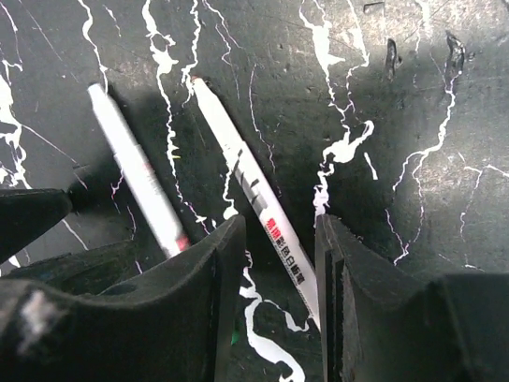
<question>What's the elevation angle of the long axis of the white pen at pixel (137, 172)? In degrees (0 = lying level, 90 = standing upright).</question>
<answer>0 deg</answer>
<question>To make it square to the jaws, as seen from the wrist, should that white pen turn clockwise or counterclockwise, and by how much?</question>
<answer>turn it 30 deg clockwise</answer>
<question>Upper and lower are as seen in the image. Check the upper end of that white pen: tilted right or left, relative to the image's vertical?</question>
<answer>left</answer>
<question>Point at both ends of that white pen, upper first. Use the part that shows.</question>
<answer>(93, 84) and (178, 253)</answer>
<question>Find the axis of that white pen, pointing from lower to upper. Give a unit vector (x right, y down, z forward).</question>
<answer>(-0.41, -0.90, -0.15)</answer>
